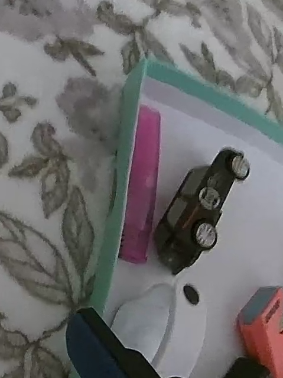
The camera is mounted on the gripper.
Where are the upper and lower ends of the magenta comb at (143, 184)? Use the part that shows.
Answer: (150, 105) and (129, 262)
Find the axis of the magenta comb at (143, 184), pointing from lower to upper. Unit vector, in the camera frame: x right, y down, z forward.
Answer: (0.14, -0.93, 0.35)
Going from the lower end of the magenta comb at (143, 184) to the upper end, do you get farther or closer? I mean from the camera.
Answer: farther
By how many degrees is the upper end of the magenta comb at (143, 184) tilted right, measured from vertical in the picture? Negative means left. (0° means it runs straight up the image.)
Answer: 7
